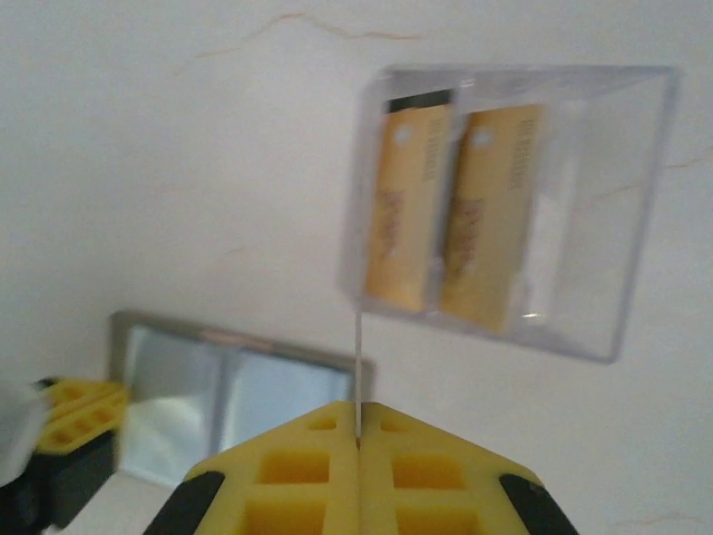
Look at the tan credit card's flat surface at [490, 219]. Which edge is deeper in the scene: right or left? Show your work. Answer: Normal (right, down, forward): x=-0.72, y=0.02, z=-0.70
Result: left
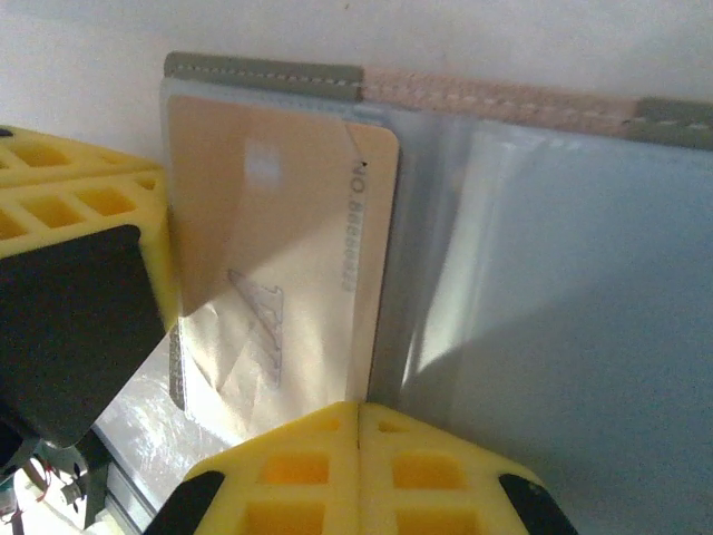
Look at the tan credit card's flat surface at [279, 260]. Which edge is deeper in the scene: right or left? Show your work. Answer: Normal (right, down, forward): x=-0.49, y=0.29, z=-0.82
Result: left
